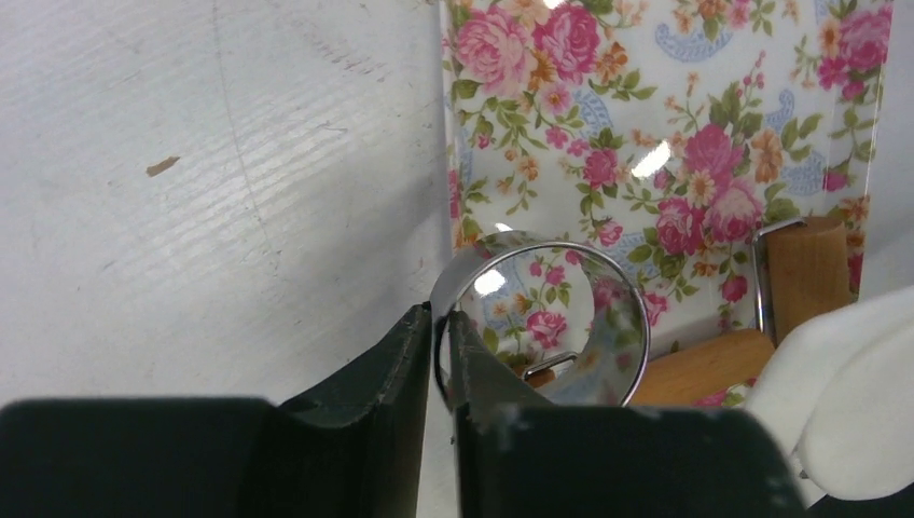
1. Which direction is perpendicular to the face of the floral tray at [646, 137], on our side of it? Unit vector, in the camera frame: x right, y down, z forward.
(0.23, 0.15, -0.96)
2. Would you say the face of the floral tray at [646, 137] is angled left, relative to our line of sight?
No.
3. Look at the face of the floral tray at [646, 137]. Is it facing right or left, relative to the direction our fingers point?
Right.
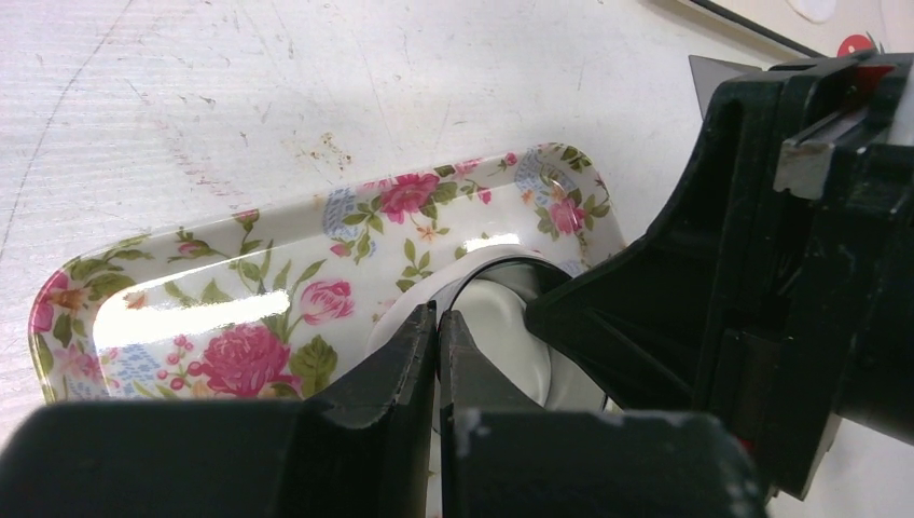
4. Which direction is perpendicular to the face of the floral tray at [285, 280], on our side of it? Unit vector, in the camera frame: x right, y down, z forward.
(0.40, -0.19, -0.90)
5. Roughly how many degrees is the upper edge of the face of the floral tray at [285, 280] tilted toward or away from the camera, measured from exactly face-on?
Away by 9 degrees.
